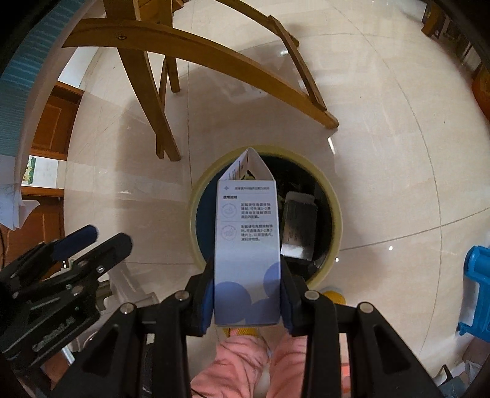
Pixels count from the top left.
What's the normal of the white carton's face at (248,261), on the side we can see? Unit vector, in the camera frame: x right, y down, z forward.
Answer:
x=0.02, y=-0.38, z=-0.92
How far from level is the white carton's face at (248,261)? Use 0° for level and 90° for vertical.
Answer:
27 deg.
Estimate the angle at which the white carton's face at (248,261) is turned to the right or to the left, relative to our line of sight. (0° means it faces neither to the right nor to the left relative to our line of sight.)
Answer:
To the right by 2 deg.
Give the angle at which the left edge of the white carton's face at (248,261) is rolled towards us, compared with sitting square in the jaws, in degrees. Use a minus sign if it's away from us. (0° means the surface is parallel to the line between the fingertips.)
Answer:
1
